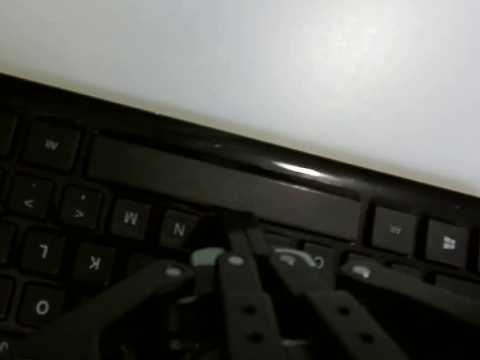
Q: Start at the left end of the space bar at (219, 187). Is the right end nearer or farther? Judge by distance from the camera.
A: farther
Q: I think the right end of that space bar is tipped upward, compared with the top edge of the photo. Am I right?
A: no
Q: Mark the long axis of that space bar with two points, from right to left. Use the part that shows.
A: (360, 222) and (90, 154)
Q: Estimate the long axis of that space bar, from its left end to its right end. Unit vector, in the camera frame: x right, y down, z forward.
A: x=0.93, y=0.24, z=0.28
